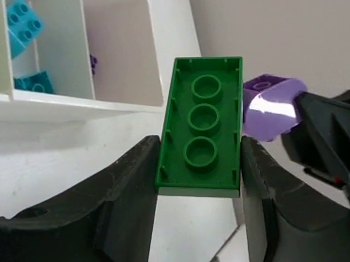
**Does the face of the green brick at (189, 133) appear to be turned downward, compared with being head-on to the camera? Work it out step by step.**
Normal (right, down, forward): (-0.15, -0.61, -0.78)
Result: no

